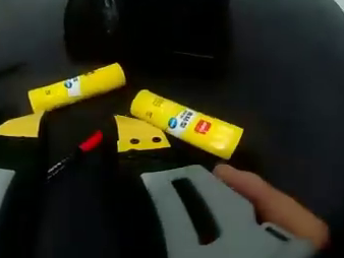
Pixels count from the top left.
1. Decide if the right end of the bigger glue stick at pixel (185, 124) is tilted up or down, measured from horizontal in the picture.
down
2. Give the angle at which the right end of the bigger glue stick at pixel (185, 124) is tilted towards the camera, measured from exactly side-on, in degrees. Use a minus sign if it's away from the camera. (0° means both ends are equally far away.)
13
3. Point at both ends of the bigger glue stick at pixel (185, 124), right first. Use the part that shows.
(236, 146) and (134, 99)
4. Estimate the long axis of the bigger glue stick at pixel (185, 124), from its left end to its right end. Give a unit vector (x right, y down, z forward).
(0.85, 0.46, -0.26)
